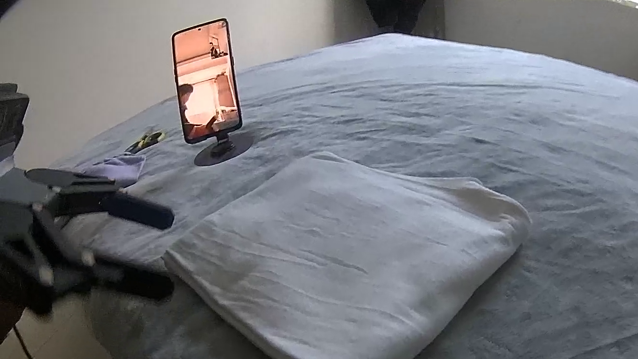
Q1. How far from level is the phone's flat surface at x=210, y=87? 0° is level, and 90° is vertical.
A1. 67 degrees.

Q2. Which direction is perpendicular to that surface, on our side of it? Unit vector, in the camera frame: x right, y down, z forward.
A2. [0.14, 0.01, -0.99]

